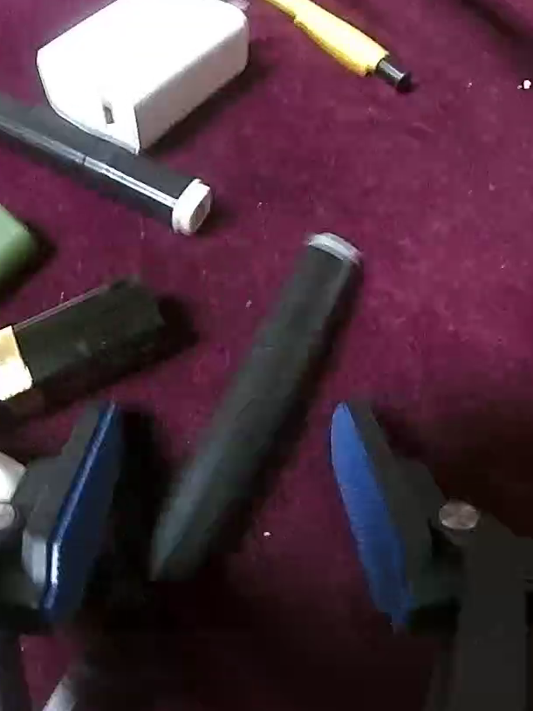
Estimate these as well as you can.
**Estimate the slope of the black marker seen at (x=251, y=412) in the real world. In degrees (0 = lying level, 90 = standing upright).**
2°

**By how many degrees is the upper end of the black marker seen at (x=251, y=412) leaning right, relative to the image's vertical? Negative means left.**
29

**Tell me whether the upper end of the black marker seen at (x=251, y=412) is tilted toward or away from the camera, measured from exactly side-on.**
away from the camera

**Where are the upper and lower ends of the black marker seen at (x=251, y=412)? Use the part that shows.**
(x=341, y=238) and (x=155, y=580)

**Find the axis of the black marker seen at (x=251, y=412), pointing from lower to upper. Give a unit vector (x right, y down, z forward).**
(0.45, -0.84, 0.31)

